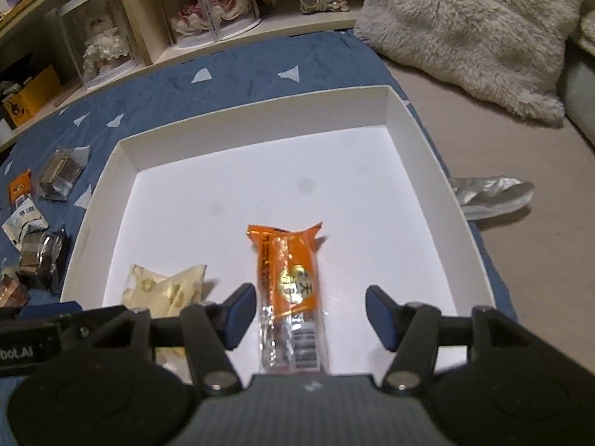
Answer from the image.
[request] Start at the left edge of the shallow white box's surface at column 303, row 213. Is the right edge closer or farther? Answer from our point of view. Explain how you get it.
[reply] Normal (right, down, forward): x=-0.14, y=-0.56, z=-0.81
Result: closer
